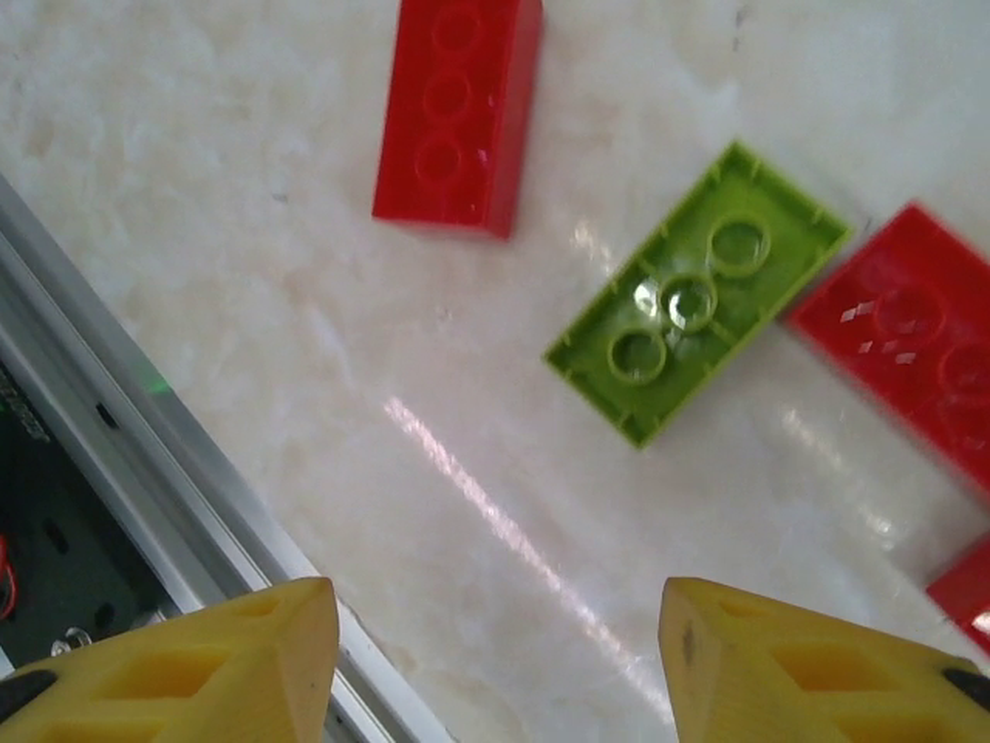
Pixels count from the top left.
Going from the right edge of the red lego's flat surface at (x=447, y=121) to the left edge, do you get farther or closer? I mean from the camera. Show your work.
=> Normal (right, down, forward): x=-0.29, y=0.03, z=-0.96
Result: farther
